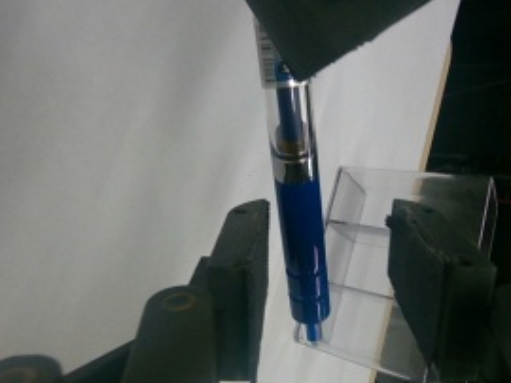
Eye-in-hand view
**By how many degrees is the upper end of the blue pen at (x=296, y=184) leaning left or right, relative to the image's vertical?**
7 degrees left

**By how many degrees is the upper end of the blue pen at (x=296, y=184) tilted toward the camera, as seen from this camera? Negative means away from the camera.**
20

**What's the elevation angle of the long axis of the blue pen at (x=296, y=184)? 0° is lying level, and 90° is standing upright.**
2 degrees

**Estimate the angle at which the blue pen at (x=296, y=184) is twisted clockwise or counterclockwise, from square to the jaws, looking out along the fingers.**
8 degrees counterclockwise

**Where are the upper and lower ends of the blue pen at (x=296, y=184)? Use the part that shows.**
(x=275, y=20) and (x=316, y=340)

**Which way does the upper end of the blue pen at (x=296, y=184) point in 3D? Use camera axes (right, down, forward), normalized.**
x=-0.16, y=-0.94, z=-0.30

